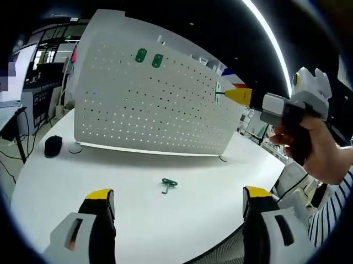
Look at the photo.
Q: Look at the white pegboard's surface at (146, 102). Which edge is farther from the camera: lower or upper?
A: lower
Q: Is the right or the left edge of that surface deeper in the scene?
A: right
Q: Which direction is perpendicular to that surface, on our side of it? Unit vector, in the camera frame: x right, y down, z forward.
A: [0.39, 0.43, -0.81]
